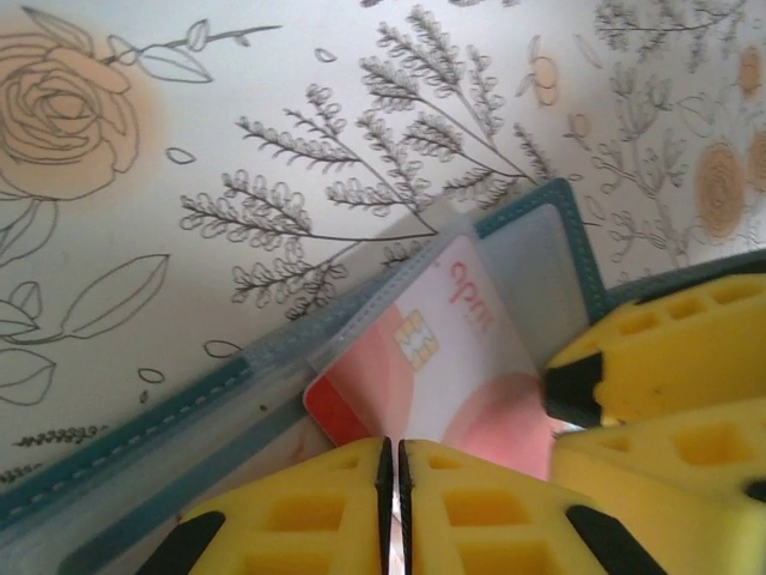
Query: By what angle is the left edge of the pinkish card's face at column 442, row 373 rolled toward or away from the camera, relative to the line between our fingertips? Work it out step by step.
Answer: Normal (right, down, forward): [0.59, -0.04, -0.81]
Line between the fingertips: [1.00, -0.02, -0.02]
Result: Toward the camera by 37°
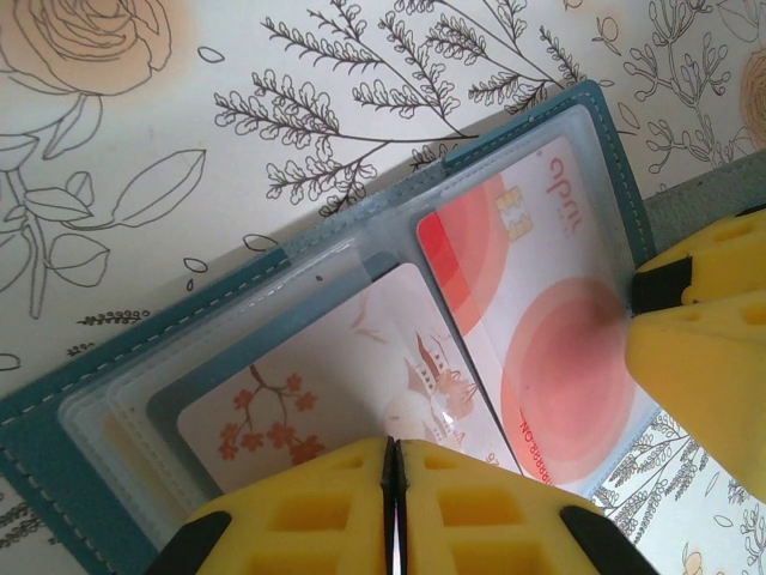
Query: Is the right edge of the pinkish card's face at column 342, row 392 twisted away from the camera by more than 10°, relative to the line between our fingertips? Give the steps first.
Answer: Normal (right, down, forward): [0.39, 0.03, -0.92]
Line between the fingertips: [1.00, -0.02, -0.02]
Result: Yes
